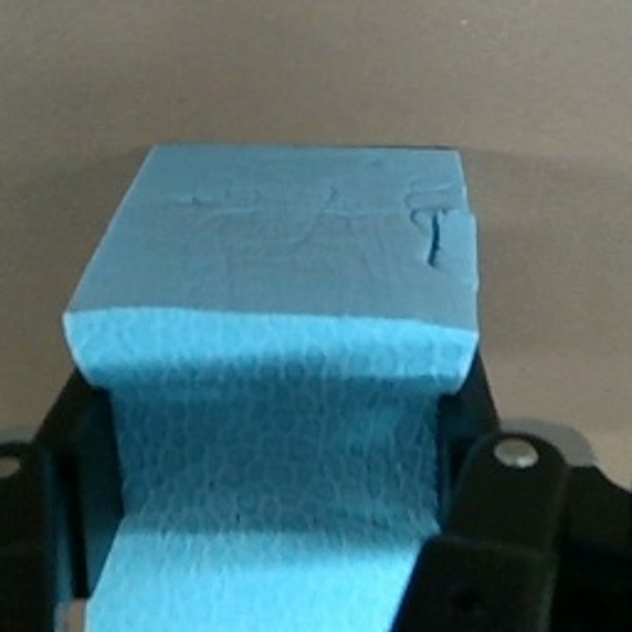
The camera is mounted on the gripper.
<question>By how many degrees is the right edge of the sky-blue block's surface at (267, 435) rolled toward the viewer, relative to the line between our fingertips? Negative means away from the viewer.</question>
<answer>3</answer>
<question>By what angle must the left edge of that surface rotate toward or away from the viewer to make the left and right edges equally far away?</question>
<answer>turn it 7° toward the viewer</answer>
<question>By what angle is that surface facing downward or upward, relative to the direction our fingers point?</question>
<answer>4° downward</answer>
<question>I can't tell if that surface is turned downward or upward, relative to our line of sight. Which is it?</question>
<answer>downward</answer>
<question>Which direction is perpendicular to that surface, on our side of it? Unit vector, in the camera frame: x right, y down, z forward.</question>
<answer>(-0.07, 0.45, -0.89)</answer>
